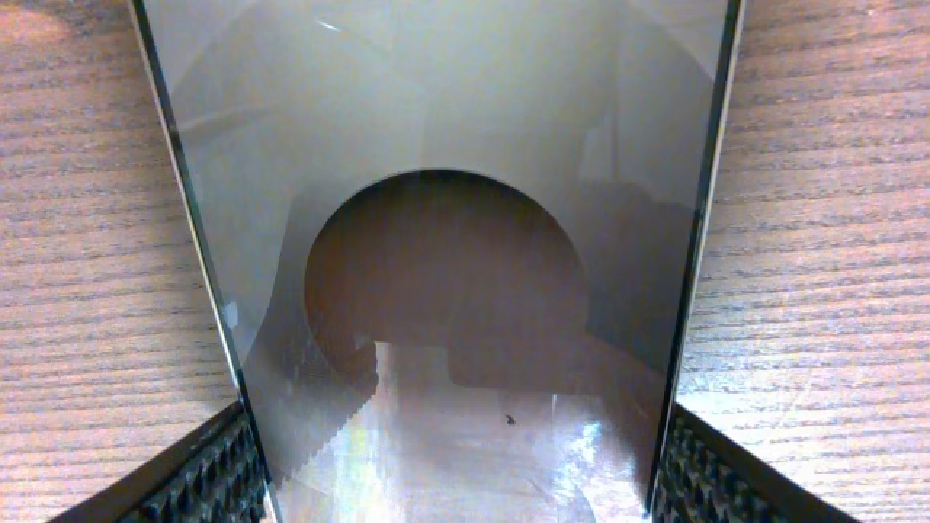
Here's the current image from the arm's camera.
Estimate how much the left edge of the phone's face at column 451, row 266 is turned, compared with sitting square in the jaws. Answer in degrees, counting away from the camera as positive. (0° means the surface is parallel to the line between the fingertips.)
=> 1
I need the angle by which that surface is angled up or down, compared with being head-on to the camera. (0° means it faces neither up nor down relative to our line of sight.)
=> down by 23 degrees
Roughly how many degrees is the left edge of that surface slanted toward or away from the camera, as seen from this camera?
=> away by 3 degrees
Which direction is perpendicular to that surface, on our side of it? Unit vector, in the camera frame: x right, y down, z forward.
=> x=-0.03, y=0.37, z=-0.93
